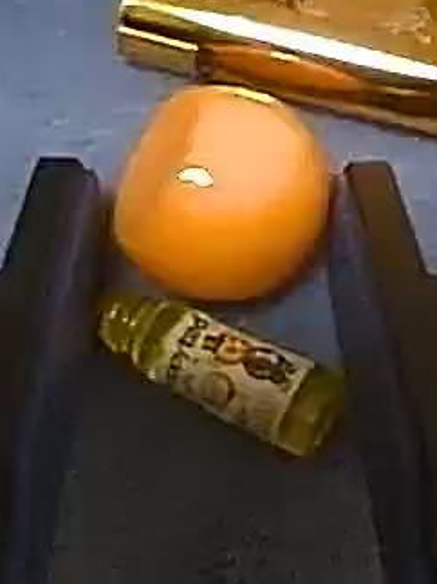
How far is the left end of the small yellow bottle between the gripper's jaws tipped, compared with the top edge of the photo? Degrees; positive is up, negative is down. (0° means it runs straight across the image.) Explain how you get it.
Ends: left [100, 308]; right [334, 427]
Result: 27

